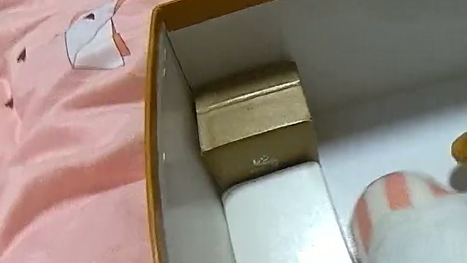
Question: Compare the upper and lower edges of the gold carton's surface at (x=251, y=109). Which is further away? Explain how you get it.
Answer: Normal (right, down, forward): x=-0.23, y=-0.57, z=-0.79
Result: upper

